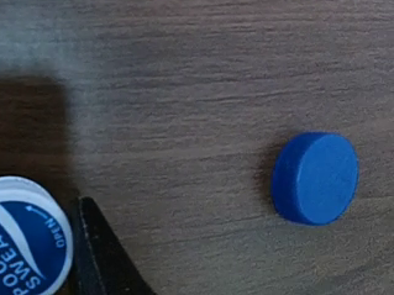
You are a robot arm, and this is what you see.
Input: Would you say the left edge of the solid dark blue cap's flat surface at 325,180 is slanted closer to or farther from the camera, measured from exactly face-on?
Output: closer to the camera
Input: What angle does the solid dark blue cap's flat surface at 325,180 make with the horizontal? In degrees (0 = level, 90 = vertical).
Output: 5 degrees
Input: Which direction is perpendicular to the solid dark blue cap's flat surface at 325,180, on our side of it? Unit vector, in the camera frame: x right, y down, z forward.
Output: x=0.37, y=0.03, z=-0.93
